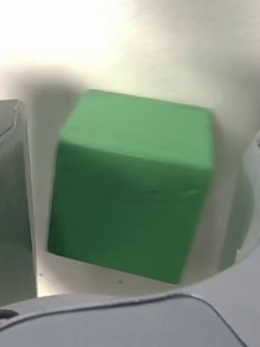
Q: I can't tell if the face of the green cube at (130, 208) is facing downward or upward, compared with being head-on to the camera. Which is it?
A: Down
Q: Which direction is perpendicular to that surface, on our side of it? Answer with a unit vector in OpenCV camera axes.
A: x=-0.13, y=0.44, z=-0.89
